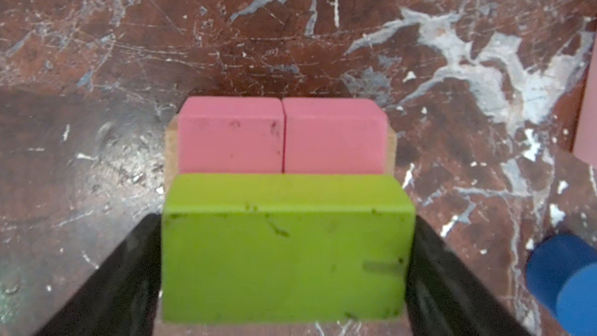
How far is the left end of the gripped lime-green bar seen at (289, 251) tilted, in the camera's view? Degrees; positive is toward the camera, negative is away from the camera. 7
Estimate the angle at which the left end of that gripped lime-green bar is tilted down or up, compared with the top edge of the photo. 1 degree down.
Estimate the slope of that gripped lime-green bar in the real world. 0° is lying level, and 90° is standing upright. 0 degrees.
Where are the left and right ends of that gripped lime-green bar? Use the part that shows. (158, 253) and (422, 249)
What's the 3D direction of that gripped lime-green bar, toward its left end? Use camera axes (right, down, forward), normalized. [-0.99, 0.01, -0.14]
